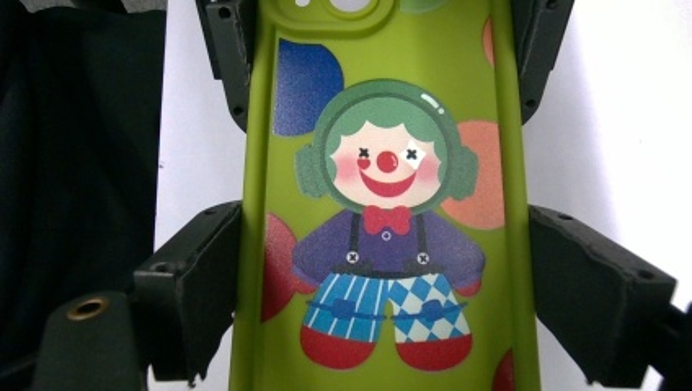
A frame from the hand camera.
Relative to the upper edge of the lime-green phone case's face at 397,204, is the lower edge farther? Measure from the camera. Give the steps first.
Normal (right, down, forward): [0.00, -0.20, -0.98]
Result: No.
